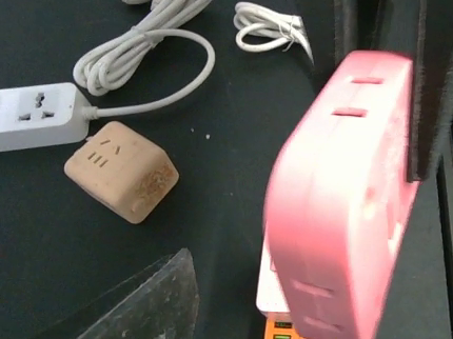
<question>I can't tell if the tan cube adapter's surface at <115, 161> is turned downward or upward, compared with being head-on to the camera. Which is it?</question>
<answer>Up</answer>
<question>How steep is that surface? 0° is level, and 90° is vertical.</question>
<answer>1 degree</answer>
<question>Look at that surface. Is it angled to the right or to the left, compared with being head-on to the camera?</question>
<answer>Left</answer>
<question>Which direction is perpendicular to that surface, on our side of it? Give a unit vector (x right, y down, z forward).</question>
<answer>(-0.16, -0.42, -0.89)</answer>
